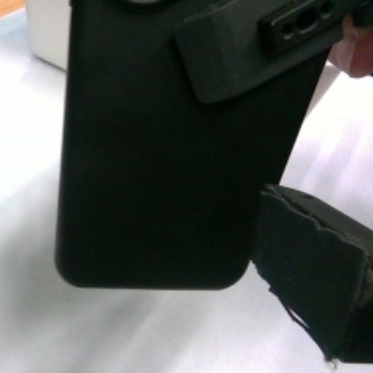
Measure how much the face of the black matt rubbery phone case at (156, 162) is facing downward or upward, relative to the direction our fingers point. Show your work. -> Normal (right, down, forward): (0.27, 0.42, -0.87)
Fingers: (-0.26, -0.31, 0.91)
Result: downward by 7 degrees
